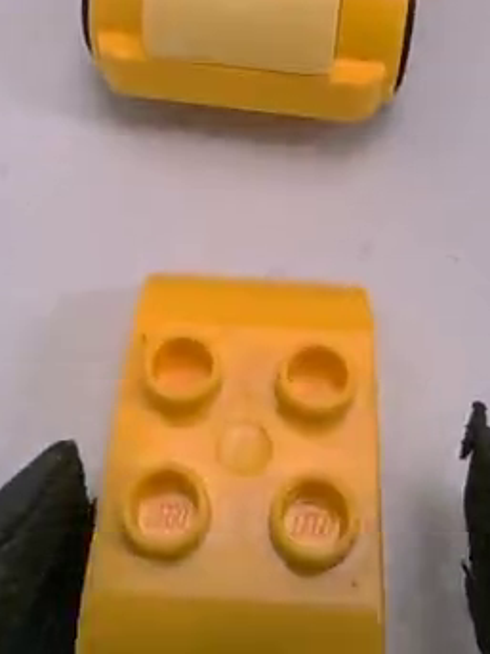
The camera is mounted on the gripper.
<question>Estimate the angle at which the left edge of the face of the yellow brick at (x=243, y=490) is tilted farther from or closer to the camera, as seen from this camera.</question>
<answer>farther by 2°</answer>
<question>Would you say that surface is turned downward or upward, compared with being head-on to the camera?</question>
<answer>up</answer>
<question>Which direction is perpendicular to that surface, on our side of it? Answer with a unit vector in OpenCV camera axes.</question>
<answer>[-0.03, -0.49, -0.87]</answer>
